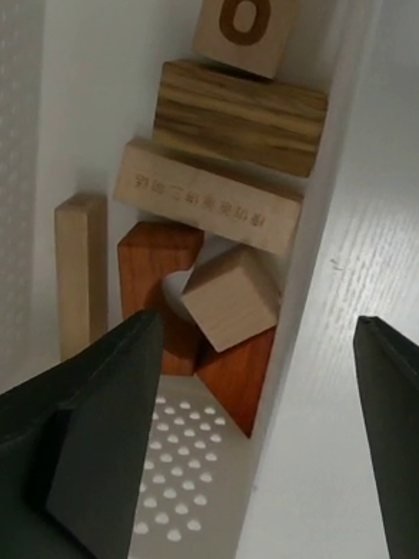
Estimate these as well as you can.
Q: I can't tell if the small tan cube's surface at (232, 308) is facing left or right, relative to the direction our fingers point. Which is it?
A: left
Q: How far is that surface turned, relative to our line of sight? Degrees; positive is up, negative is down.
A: -24
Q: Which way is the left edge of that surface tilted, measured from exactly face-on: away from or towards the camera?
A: away
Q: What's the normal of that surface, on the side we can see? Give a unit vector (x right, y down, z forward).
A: (-0.26, 0.35, -0.90)
